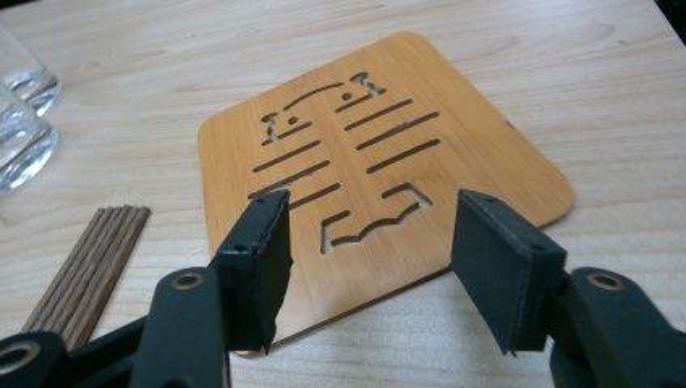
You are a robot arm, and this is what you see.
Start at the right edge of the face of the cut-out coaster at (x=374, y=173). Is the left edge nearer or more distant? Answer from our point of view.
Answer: more distant
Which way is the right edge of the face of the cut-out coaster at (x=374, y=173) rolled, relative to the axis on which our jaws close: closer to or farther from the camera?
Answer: closer
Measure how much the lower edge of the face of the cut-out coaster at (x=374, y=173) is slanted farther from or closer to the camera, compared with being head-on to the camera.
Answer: 37° closer
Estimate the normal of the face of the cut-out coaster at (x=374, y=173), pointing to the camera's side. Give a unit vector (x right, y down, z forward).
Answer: x=-0.26, y=-0.55, z=-0.79
